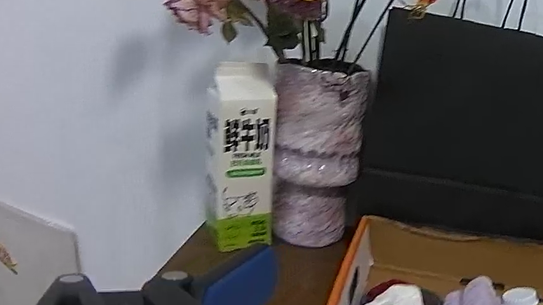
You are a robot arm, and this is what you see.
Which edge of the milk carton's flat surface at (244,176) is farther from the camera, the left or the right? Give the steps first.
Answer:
Normal (right, down, forward): (0.34, 0.30, -0.89)
Result: Right
